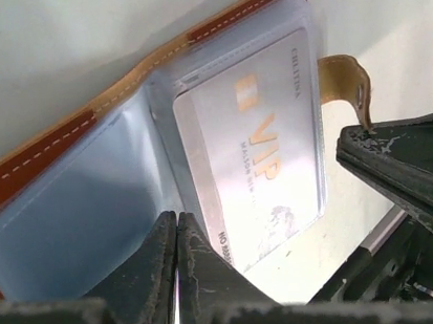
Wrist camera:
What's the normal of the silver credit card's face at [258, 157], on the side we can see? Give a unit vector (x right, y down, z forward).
x=0.62, y=0.38, z=-0.69
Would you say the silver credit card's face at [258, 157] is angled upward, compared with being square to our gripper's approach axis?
Yes
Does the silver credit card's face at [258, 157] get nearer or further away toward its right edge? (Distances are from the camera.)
Further away
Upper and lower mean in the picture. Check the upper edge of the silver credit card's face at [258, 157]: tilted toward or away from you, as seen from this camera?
Toward me
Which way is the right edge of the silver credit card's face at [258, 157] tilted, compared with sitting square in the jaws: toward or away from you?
Away from me
